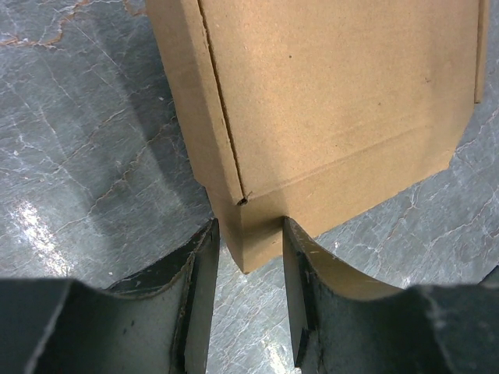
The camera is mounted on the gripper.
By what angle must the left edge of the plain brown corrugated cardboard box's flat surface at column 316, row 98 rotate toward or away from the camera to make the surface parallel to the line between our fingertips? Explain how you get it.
Normal (right, down, forward): x=0.48, y=0.24, z=-0.84
Line between the fingertips: x=1.00, y=-0.01, z=-0.01
Result: Turn it 29 deg away from the camera.
